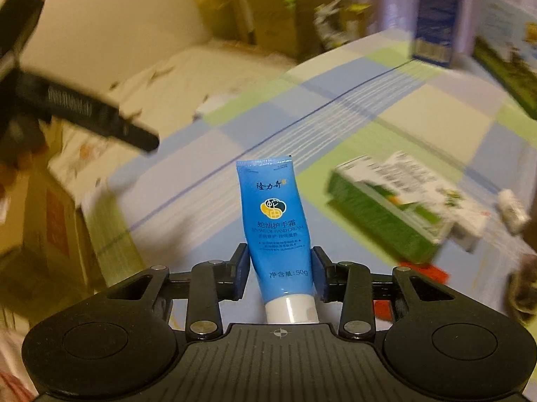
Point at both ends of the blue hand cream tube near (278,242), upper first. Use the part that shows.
(265,156) and (292,327)
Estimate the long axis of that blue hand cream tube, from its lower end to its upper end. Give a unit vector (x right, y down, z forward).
[-0.14, -0.97, 0.20]
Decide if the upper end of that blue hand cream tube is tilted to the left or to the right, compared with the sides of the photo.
left
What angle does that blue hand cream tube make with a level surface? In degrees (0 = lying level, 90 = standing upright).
26 degrees
